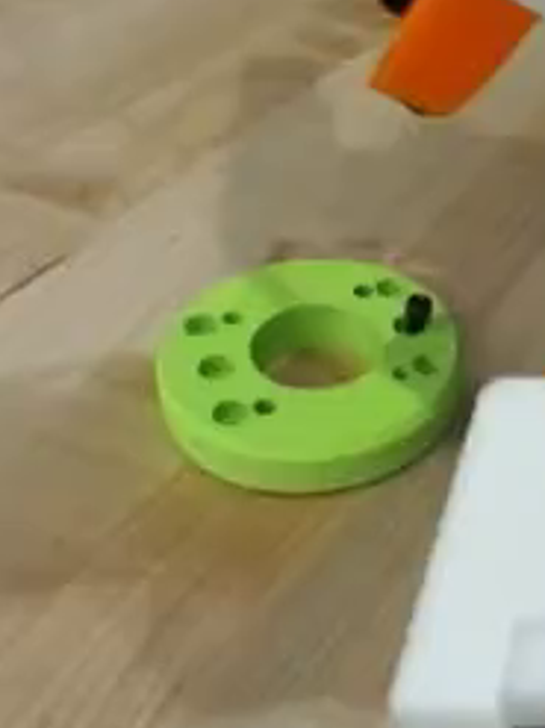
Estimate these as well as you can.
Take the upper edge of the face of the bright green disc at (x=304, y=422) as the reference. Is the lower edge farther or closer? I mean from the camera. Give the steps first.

Normal (right, down, forward): (-0.06, -0.70, -0.71)
Result: Closer

